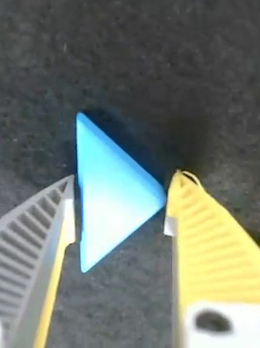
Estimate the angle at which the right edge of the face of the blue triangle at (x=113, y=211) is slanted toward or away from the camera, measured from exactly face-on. 5° toward
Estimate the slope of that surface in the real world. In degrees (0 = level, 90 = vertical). 10°
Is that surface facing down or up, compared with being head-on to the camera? down
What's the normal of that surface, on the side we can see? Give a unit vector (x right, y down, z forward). (-0.05, 0.38, -0.93)
